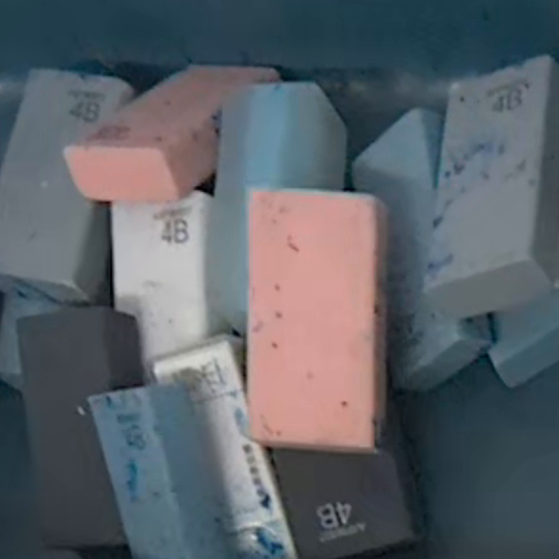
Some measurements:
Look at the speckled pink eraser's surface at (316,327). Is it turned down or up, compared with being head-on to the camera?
up
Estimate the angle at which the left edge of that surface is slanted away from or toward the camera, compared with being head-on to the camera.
19° away
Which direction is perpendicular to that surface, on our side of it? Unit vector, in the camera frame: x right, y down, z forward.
(-0.34, -0.22, -0.91)
